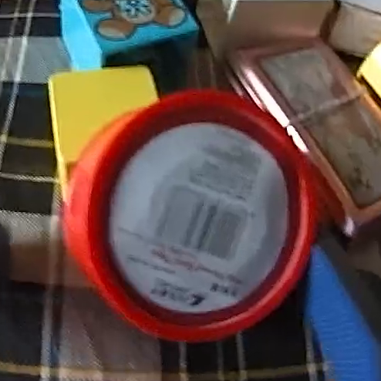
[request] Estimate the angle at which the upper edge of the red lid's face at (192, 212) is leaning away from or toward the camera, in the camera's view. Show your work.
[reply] Normal (right, down, forward): x=0.35, y=0.03, z=-0.94
Result: 5° toward the camera
